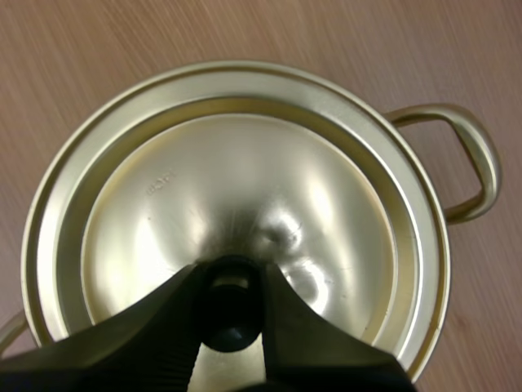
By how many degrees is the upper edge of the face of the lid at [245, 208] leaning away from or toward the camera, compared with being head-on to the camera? Toward the camera by 6 deg
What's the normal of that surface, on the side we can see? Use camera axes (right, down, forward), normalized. x=0.01, y=0.06, z=-1.00
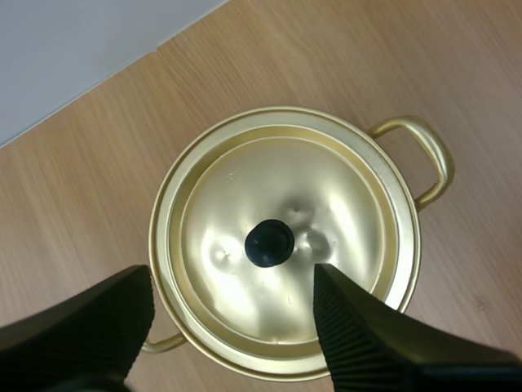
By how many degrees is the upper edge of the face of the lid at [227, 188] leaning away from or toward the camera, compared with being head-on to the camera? Away from the camera by 7 deg
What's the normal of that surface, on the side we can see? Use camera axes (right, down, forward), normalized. x=-0.18, y=-0.09, z=-0.98
